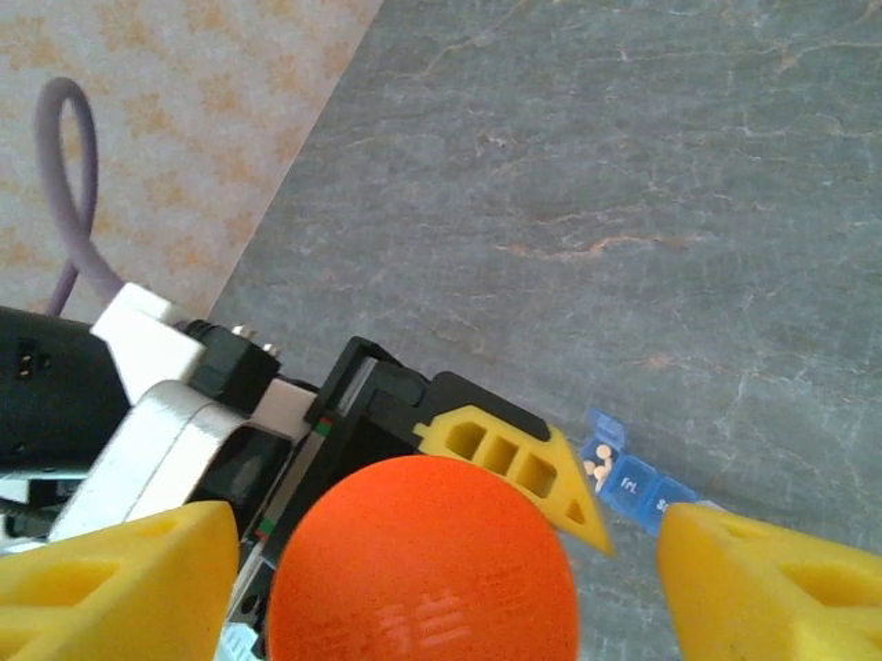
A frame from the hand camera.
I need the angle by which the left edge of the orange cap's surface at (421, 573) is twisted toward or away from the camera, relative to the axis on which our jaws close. Away by 4°
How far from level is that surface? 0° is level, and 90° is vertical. 27°
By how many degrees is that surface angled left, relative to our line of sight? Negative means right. 7
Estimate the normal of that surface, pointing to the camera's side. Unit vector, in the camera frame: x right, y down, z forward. [-0.09, -0.40, -0.91]
